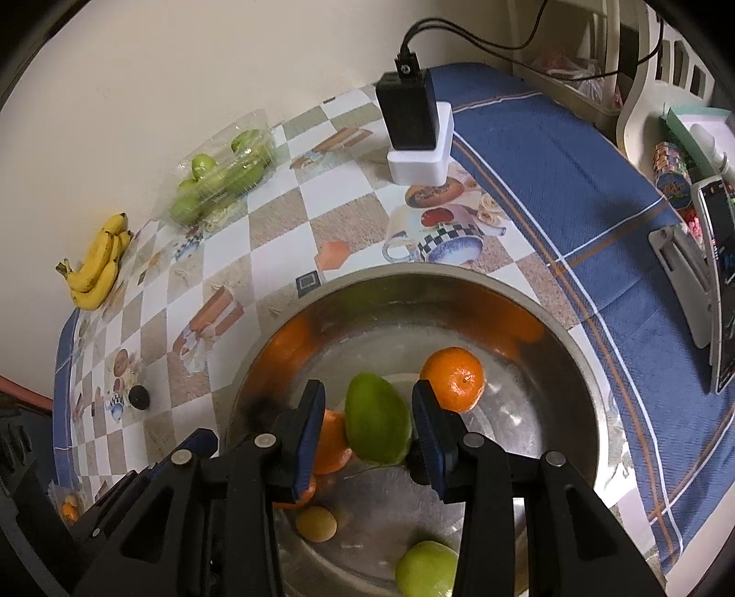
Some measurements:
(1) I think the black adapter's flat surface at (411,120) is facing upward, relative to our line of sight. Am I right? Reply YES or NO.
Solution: NO
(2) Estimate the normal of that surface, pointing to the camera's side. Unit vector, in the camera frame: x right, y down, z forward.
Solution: [-0.21, 0.91, -0.35]
